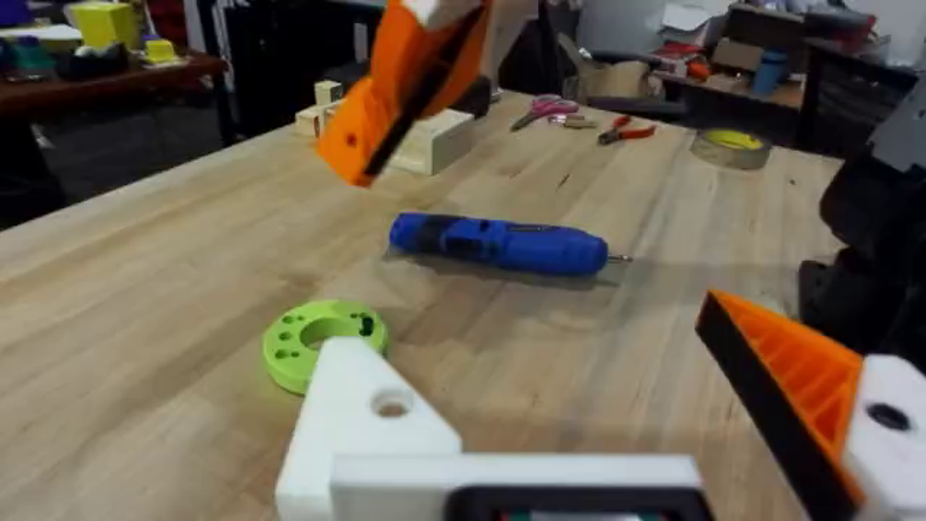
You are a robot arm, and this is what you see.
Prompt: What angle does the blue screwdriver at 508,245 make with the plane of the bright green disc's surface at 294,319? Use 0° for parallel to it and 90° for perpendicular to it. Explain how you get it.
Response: Ends: right 630,263; left 390,228
Axis, left to right (right, down, forward): [0.97, 0.15, -0.17]
Other normal: [0.07, -0.83, -0.55]
Result: 2°.

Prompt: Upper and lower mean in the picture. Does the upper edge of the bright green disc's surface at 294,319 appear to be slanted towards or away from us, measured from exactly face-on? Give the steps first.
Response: Normal (right, down, forward): [0.07, -0.83, -0.55]
Result: Away.

